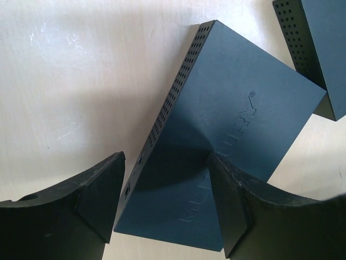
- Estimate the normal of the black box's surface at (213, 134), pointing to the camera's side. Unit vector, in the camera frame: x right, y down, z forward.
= [0.19, 0.36, -0.91]
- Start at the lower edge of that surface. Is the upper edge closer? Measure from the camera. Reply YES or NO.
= YES
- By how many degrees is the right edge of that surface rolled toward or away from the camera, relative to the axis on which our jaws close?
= 11 degrees away from the camera
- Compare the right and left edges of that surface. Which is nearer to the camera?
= the left edge
